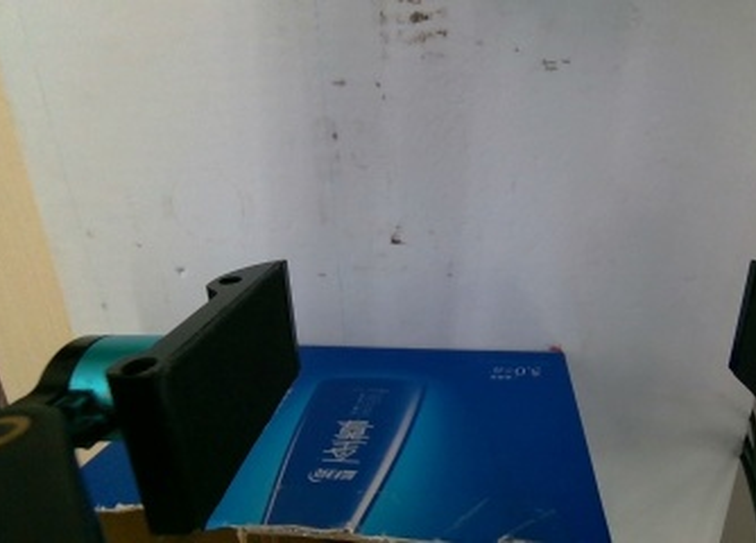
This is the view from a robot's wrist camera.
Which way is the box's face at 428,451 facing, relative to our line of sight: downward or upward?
Up
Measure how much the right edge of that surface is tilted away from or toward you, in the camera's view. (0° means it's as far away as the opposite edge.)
Toward by 3 deg
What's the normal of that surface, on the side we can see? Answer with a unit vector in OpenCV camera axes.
[-0.06, -0.94, -0.33]
